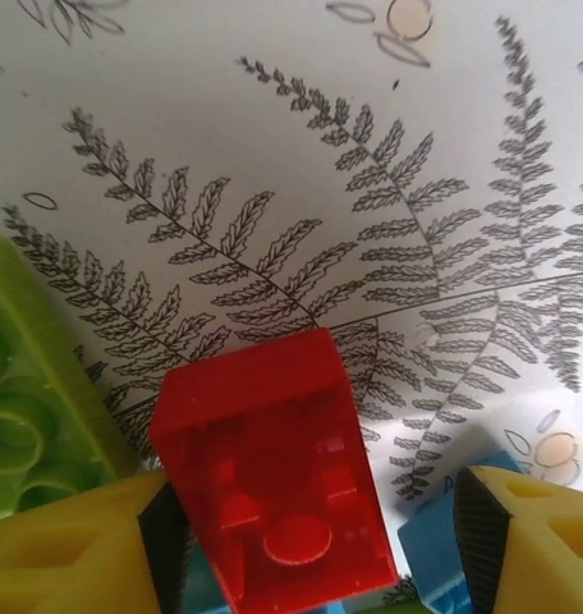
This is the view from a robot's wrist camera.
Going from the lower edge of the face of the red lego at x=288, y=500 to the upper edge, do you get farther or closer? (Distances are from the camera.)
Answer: Closer
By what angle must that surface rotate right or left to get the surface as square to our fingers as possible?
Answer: Turn it left by 11°
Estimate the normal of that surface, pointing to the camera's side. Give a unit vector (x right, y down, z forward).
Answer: x=0.14, y=0.32, z=-0.94
